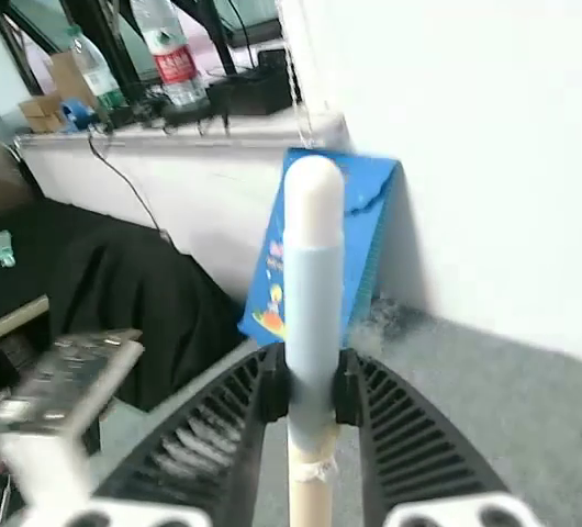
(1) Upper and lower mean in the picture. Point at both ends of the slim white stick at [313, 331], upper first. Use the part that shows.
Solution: [315, 155] and [310, 526]
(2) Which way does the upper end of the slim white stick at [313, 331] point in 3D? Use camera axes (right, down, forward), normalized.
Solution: x=-0.01, y=-0.90, z=-0.45
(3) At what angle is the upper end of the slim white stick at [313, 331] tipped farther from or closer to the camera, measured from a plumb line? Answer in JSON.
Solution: {"direction": "closer", "degrees": 3}
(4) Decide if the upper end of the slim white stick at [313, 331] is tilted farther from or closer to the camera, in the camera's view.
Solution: Closer.
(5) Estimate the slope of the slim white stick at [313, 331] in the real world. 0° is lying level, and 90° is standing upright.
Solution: 70°.
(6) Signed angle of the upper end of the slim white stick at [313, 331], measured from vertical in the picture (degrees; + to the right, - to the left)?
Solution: 1
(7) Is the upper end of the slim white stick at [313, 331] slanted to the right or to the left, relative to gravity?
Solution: Right.
